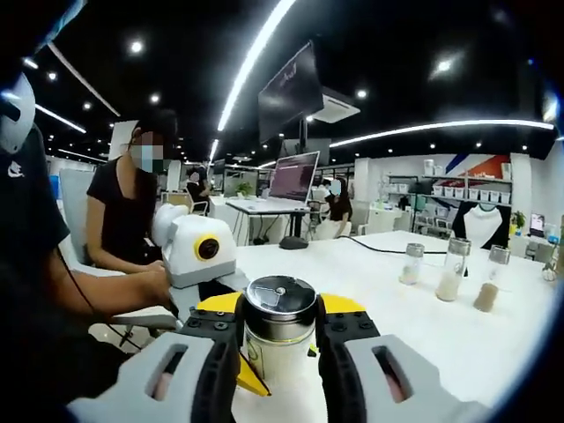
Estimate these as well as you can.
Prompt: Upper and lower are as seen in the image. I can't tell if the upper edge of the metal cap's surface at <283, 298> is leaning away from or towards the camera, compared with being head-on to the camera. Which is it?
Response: away

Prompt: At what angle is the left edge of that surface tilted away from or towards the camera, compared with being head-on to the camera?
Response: towards by 3°

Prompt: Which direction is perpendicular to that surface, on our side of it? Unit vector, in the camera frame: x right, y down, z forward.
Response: [0.03, -0.98, -0.22]

